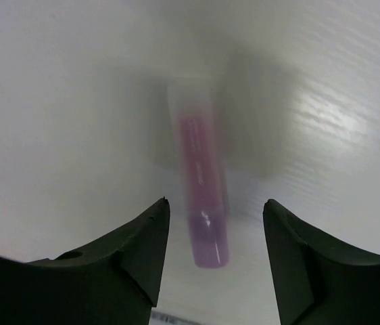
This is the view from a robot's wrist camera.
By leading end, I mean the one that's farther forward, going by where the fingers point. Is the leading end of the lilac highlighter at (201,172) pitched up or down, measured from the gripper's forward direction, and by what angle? 54 deg up.
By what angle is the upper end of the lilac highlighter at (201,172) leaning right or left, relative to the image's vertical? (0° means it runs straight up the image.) 7 deg left.
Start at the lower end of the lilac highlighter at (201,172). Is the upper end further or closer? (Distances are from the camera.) Closer.
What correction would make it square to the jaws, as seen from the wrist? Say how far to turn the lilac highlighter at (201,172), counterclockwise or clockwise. Turn it 7 deg clockwise.
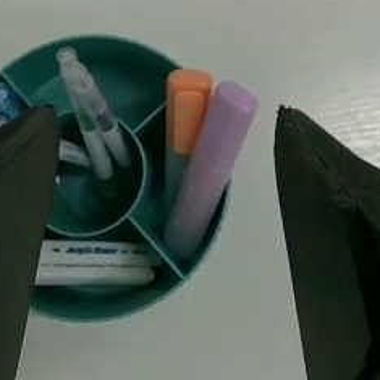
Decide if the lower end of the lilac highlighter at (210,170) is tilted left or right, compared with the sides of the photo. Left.
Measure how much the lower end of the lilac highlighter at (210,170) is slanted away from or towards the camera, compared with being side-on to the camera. 40 deg away.
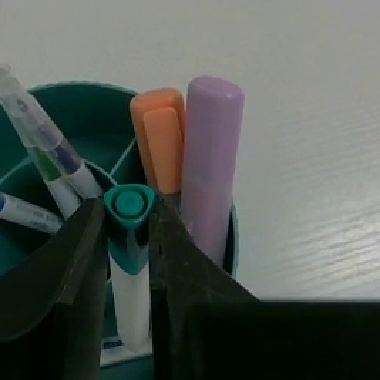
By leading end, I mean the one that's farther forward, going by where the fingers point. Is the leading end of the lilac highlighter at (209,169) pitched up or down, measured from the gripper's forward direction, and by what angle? 64 deg up.
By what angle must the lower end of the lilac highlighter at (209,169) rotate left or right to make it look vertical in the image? Turn it 5 deg right.
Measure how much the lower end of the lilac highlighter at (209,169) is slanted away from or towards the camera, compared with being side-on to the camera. 27 deg away.
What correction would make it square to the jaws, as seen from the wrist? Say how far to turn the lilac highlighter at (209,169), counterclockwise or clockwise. Turn it 2 deg counterclockwise.
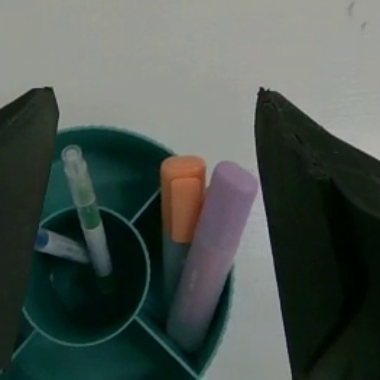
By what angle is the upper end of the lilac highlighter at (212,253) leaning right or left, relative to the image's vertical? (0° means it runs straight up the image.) 18 deg right.
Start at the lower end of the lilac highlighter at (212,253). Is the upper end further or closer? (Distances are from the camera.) Closer.
